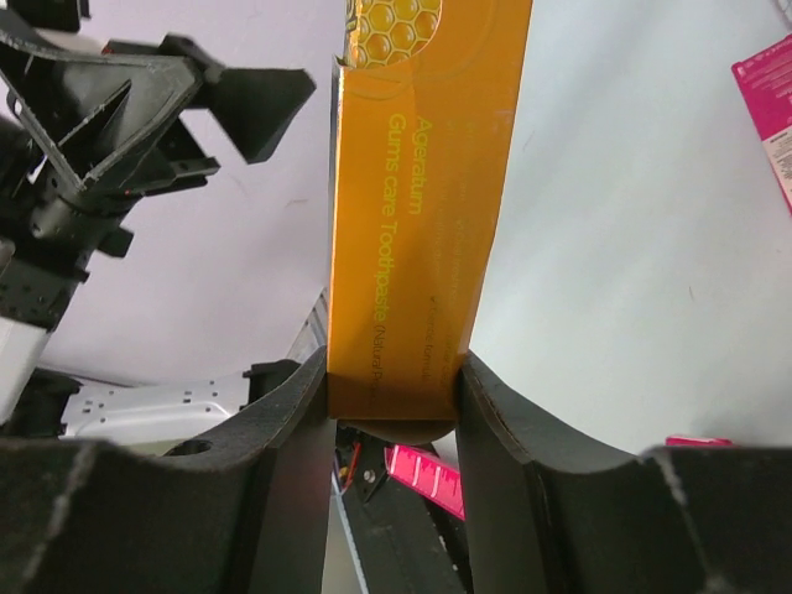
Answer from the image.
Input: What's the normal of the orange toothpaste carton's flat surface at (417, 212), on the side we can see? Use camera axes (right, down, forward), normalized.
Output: (0.09, 0.33, -0.94)
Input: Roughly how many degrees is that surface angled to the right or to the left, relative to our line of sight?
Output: Right by 8°
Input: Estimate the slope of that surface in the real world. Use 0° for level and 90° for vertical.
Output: 73°
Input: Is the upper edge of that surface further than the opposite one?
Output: No
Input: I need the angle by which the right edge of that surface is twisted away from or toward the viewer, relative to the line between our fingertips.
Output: Away by 6°
